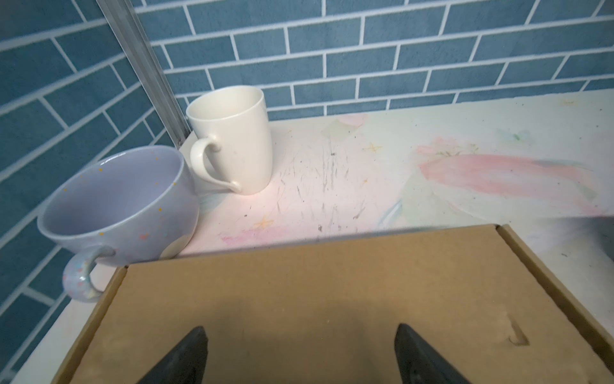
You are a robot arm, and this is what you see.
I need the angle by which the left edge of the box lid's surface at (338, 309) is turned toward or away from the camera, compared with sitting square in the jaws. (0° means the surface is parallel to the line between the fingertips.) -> 6 degrees away from the camera
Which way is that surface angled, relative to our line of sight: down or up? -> up
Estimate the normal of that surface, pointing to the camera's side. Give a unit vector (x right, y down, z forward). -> x=-0.08, y=-0.74, z=-0.67
